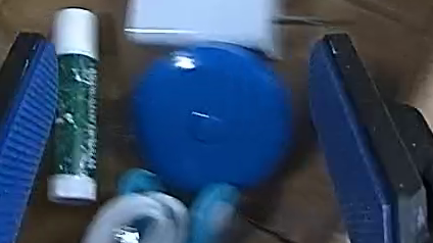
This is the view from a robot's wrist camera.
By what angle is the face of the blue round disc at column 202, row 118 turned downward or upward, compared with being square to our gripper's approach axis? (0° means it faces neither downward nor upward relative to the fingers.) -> 24° upward
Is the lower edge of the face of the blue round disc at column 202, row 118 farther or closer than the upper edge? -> farther
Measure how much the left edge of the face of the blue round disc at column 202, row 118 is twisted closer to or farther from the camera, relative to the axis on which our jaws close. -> 19° farther from the camera
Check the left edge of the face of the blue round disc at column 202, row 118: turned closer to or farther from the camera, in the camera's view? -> farther from the camera
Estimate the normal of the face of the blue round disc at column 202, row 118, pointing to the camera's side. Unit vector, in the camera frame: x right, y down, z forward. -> (-0.27, 0.20, -0.94)
